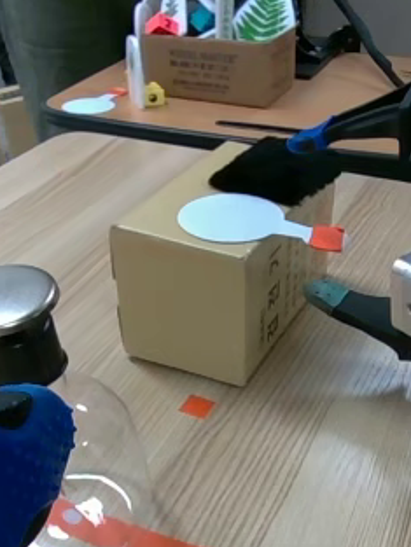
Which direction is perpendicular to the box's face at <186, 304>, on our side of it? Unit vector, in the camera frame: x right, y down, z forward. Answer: [-0.45, 0.44, -0.77]
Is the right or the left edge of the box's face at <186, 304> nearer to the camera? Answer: Right
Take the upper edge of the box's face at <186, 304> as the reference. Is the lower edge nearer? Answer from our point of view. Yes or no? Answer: No
